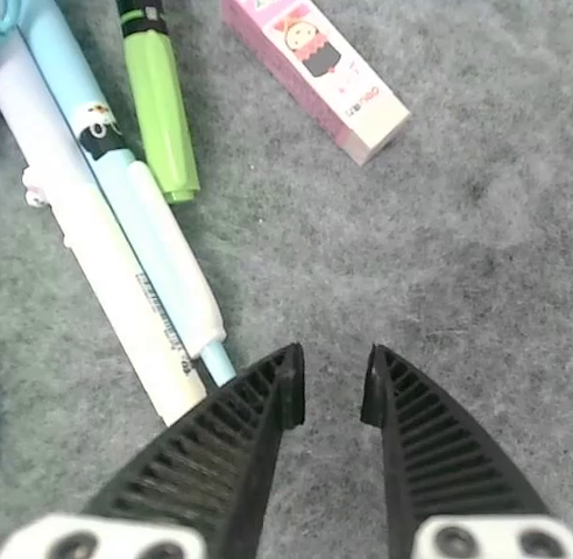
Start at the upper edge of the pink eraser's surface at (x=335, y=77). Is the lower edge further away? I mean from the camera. no
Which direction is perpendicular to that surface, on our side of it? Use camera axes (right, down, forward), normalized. x=0.06, y=-0.09, z=-0.99
